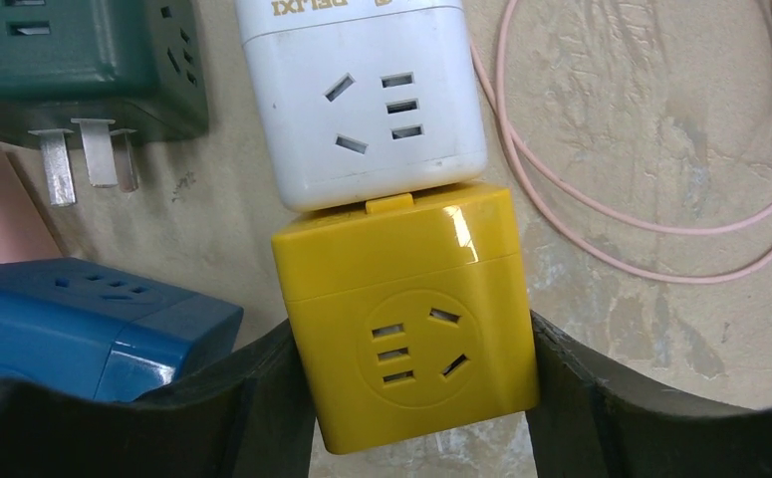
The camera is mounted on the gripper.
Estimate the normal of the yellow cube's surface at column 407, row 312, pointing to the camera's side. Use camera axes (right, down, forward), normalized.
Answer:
[0.00, 0.11, -0.99]
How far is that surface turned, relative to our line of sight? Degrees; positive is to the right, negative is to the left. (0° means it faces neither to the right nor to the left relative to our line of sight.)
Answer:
3
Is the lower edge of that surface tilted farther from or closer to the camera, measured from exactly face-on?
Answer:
farther from the camera
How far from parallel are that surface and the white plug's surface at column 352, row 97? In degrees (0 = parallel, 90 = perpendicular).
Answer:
3°
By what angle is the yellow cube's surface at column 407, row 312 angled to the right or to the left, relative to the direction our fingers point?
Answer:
to the right by 7°
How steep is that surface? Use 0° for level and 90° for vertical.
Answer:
7°
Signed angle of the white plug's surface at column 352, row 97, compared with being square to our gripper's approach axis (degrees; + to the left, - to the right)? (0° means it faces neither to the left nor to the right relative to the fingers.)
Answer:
-6
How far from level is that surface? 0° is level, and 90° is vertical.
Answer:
6°
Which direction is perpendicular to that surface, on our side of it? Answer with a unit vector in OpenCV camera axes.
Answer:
[-0.02, 0.05, -1.00]
